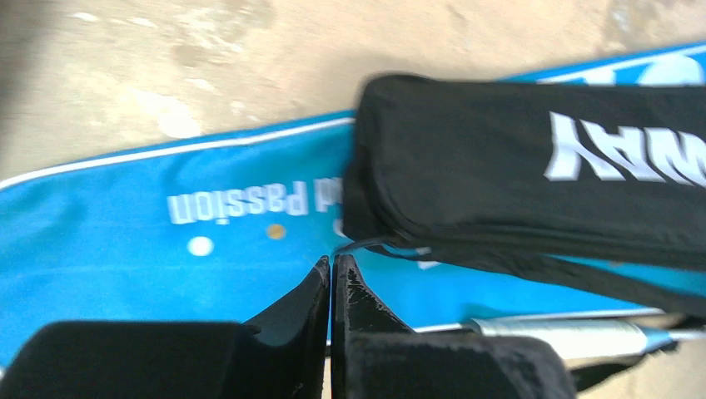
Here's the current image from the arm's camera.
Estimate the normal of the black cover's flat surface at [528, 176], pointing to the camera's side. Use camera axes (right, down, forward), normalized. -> x=0.14, y=-0.35, z=-0.93
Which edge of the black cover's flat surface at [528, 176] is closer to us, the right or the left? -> left
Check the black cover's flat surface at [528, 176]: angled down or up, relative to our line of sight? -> up
